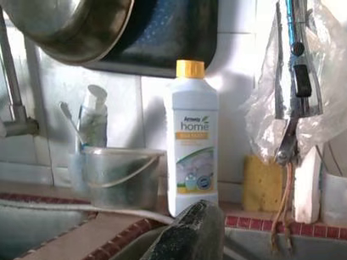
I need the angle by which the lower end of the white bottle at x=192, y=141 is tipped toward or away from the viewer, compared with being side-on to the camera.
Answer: Away by 6 degrees
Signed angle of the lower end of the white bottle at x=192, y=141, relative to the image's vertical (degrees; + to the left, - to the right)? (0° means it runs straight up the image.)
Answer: -2
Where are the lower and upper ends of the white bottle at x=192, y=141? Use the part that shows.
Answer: x=195, y=216 and x=189, y=60
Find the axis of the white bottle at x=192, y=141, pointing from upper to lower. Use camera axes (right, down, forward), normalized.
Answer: (0.02, 1.00, 0.07)
